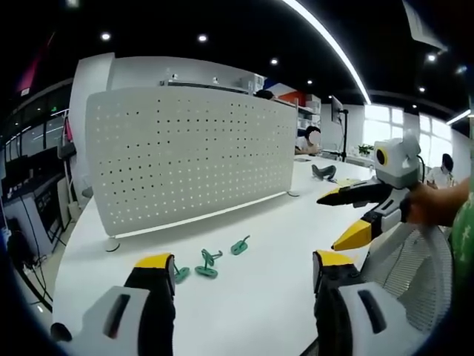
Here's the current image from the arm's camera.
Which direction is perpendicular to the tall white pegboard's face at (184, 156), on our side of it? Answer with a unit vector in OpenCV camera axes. (0.56, 0.24, -0.79)
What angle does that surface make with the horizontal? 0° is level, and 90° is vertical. 90 degrees
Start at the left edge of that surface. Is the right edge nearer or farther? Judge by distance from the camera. Farther
